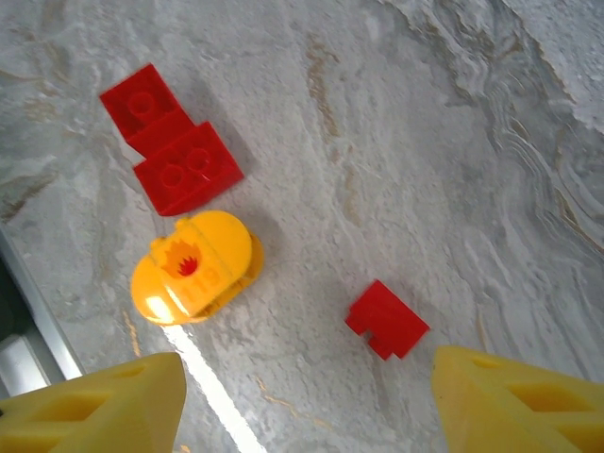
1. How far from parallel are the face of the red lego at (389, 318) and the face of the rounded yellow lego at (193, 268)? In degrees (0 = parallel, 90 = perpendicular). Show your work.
Normal (right, down, forward): [-0.12, -0.16, -0.98]
Other normal: [-0.05, -0.20, -0.98]
Result: 5 degrees
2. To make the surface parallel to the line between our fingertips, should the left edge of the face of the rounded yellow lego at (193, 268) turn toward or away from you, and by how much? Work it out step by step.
Normal (right, down, forward): [-0.05, -0.20, -0.98]
Line between the fingertips: [1.00, -0.02, -0.01]
Result: turn it toward me by 2 degrees
